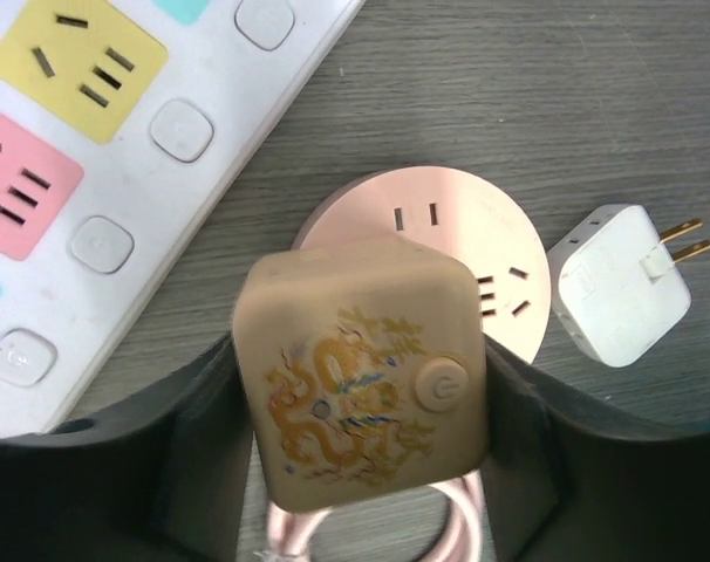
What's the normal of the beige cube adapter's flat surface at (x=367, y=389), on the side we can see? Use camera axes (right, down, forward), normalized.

(0.10, 0.16, -0.98)

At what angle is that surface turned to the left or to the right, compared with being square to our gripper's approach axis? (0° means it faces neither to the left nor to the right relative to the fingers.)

10° to the right.

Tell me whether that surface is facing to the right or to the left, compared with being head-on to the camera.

To the right.

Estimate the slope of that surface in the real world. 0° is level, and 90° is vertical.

5°.

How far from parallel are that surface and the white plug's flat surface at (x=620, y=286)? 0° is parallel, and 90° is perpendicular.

6°.

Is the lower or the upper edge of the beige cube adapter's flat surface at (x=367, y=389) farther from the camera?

The lower edge.

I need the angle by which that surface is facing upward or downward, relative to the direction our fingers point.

41° upward.

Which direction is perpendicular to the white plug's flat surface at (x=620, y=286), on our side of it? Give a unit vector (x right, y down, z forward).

(0.20, 0.17, -0.96)

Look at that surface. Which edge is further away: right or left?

The right edge.

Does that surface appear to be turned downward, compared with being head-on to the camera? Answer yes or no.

Yes.

